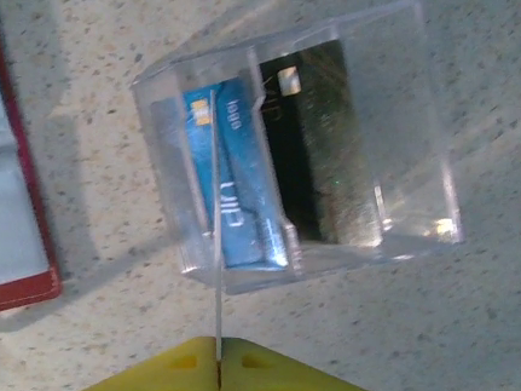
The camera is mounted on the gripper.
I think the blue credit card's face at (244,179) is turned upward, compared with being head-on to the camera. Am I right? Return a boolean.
false
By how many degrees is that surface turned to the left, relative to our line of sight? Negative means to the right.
34
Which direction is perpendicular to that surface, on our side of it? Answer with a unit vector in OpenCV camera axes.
x=-0.52, y=0.27, z=-0.81
